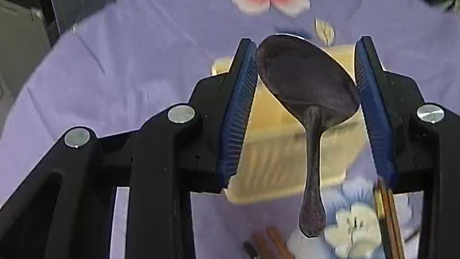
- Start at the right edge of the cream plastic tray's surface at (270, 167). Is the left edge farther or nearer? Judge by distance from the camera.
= Nearer.
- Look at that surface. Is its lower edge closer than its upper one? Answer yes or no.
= No.
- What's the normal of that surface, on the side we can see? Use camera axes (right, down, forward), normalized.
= [0.17, 0.87, -0.46]
